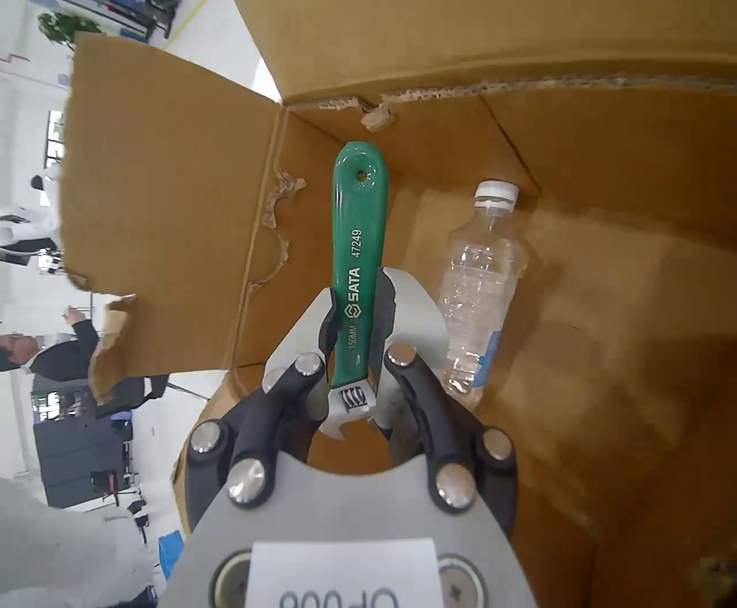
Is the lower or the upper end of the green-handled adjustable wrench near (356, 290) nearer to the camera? upper
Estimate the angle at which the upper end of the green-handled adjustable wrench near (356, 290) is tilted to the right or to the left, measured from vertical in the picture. right by 2 deg
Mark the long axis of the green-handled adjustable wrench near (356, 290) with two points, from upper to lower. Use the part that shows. (361, 142) and (349, 438)
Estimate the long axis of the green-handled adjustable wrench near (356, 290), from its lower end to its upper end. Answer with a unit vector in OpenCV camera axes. [0.06, -0.91, -0.40]
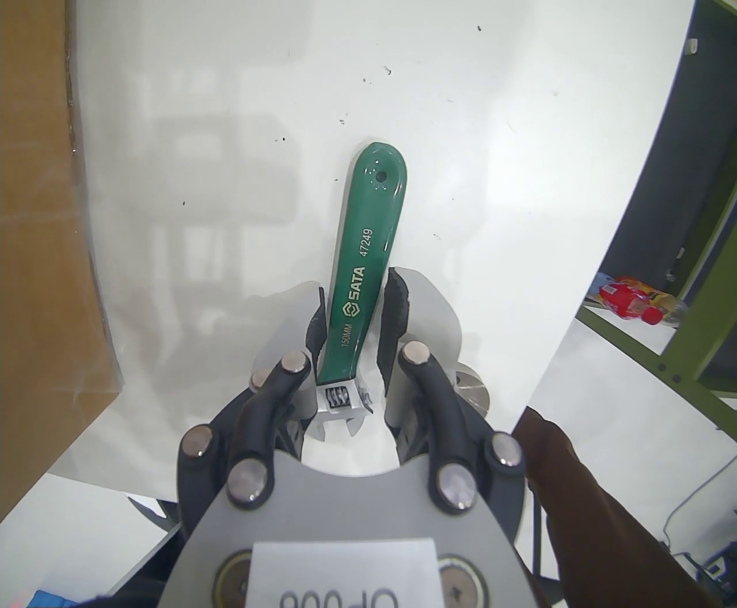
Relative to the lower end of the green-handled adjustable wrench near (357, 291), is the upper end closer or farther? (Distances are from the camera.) closer
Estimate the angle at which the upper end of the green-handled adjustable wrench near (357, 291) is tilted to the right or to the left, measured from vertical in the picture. right by 11 deg
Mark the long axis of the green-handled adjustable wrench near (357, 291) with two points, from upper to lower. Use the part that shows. (384, 143) and (328, 440)
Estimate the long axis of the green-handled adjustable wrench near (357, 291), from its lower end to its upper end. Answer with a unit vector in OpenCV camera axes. [0.19, -0.88, -0.44]
